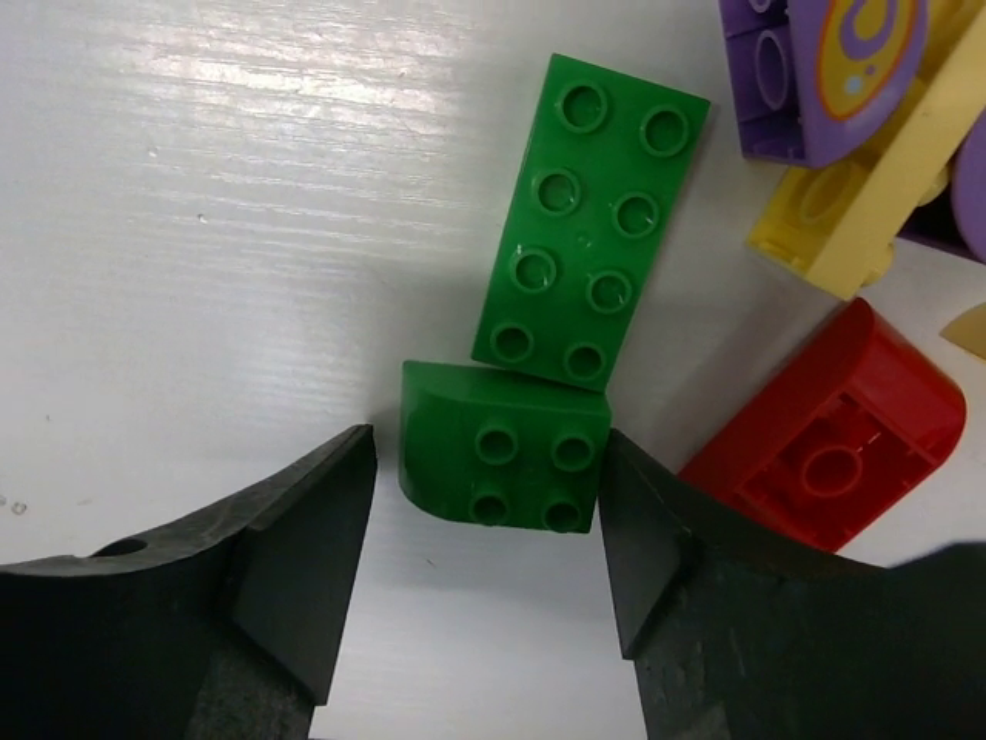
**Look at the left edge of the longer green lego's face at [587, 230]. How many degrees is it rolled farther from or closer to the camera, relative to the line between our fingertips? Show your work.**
Normal (right, down, forward): x=-0.03, y=0.37, z=-0.93
Line between the fingertips: x=1.00, y=0.00, z=-0.03
Result: 0 degrees

